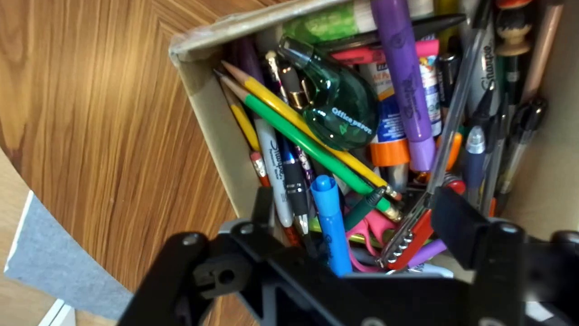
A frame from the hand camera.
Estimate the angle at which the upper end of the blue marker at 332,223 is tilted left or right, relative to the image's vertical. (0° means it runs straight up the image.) 12° left
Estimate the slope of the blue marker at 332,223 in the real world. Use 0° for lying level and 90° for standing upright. 3°
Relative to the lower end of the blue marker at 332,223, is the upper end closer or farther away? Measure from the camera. closer
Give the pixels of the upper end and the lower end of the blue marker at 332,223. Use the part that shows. 321,175 and 343,276
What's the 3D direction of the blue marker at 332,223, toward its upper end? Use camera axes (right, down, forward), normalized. [-0.23, -0.87, -0.43]
